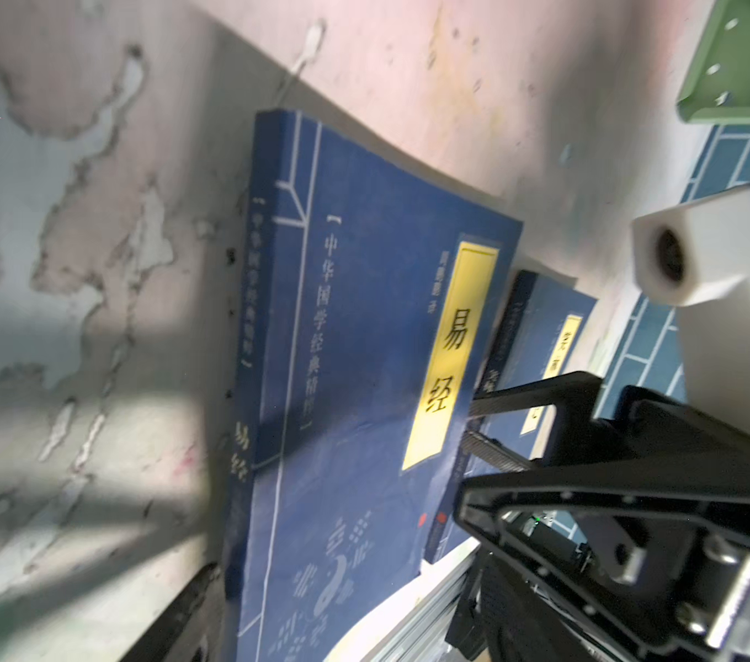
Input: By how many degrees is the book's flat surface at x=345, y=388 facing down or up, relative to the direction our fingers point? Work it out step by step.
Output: Normal (right, down, forward): x=0.74, y=0.30, z=-0.61
Fingers: x=-0.07, y=-0.38, z=0.92
Result: down by 2°
